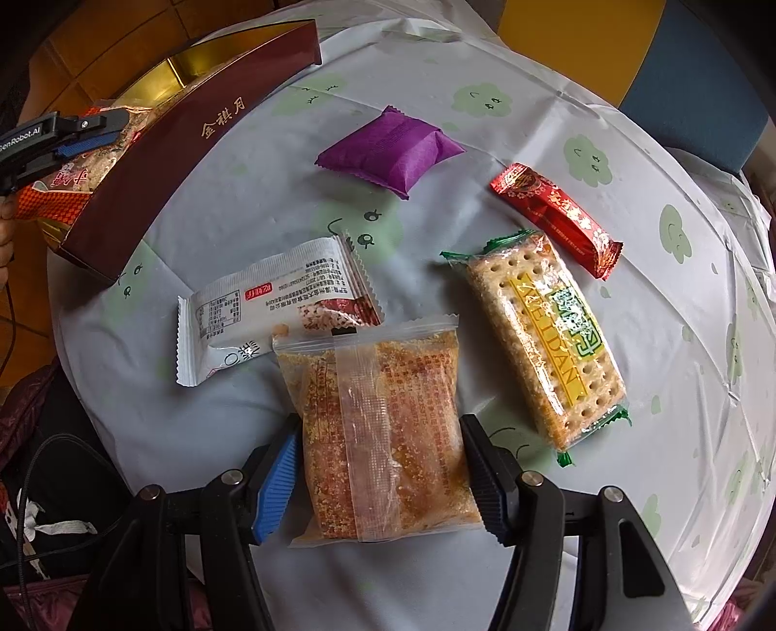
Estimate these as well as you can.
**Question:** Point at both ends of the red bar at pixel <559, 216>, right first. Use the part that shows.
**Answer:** <613, 270> and <498, 169>

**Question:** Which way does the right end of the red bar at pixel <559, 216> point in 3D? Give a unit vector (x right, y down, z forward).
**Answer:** [0.71, 0.67, -0.24]

